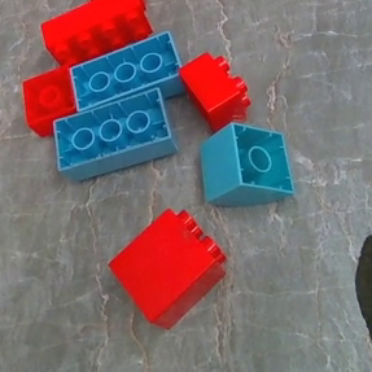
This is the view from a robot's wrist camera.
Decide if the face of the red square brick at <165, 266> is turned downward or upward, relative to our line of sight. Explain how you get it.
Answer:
Normal (right, down, forward): (-0.19, -0.30, -0.93)
Result: Up.
